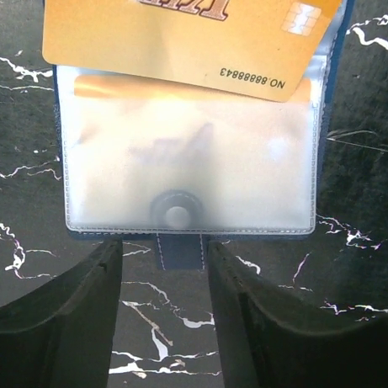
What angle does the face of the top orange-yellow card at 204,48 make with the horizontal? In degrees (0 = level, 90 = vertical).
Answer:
17 degrees
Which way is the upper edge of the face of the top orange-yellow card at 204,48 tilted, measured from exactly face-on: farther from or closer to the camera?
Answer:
closer
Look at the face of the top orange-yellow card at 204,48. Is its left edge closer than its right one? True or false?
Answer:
true
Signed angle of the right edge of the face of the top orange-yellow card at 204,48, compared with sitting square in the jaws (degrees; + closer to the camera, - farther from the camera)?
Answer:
-5
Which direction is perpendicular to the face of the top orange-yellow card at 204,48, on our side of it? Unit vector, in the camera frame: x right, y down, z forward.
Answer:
x=0.14, y=0.61, z=-0.78
